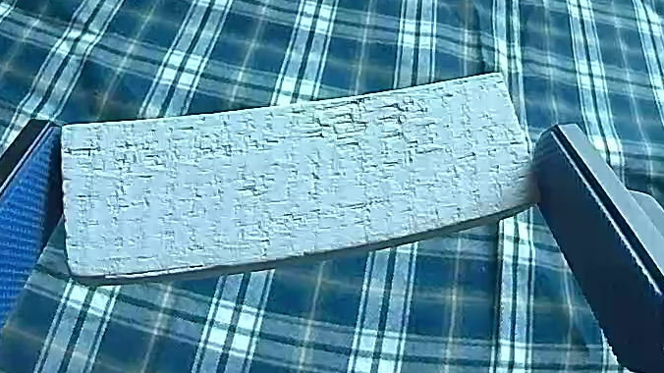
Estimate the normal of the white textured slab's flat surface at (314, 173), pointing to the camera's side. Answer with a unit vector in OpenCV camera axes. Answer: [0.08, -0.32, -0.94]
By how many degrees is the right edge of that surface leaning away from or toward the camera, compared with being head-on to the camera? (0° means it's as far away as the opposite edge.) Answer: Away by 4 degrees
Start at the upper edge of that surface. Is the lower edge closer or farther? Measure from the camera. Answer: Closer
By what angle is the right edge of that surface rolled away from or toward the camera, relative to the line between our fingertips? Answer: Away by 1 degree
